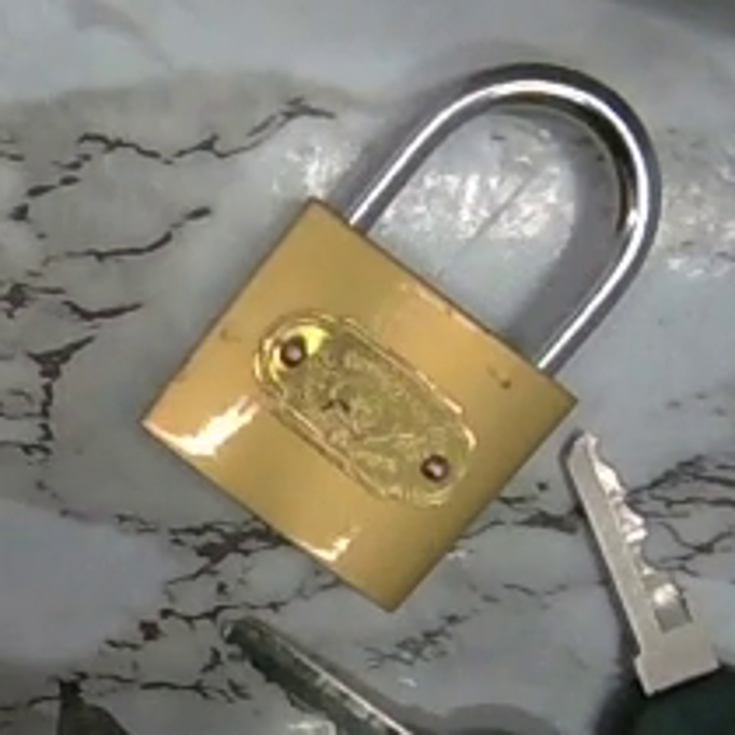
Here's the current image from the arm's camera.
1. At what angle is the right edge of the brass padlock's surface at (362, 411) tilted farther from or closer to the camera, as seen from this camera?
6 deg farther from the camera
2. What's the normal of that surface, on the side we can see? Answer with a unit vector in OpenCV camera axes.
x=0.12, y=0.07, z=-0.99
